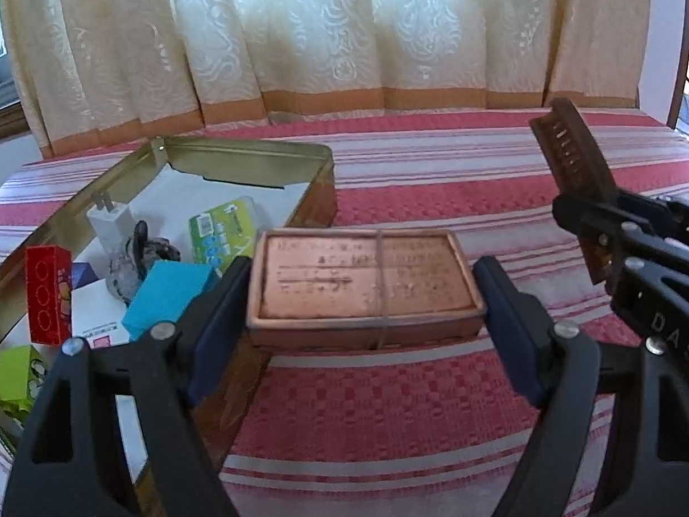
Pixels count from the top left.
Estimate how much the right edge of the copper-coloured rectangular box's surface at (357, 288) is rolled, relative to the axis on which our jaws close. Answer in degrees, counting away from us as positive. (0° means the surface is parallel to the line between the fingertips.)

4

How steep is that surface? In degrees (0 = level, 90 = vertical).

8°

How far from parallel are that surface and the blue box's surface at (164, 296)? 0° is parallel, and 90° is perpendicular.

8°

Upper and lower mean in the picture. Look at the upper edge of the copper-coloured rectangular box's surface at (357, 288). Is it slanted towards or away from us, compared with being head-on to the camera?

away

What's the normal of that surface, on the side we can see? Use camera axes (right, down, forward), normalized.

[0.05, -0.65, -0.76]

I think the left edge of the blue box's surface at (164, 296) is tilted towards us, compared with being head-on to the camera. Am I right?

no

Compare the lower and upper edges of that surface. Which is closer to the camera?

lower

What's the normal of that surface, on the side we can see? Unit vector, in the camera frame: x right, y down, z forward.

[-0.08, -0.70, -0.71]

